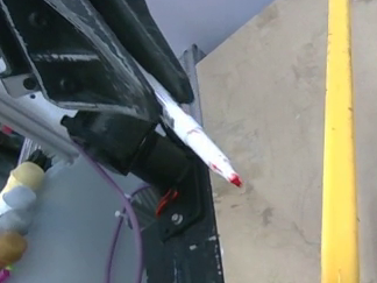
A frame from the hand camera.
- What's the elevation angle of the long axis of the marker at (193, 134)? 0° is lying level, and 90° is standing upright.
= 29 deg
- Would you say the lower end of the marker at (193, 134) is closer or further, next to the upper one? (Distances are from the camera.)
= closer
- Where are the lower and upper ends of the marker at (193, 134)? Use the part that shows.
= (238, 187) and (143, 76)
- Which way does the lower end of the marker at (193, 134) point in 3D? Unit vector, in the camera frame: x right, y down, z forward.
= [0.54, 0.65, -0.54]
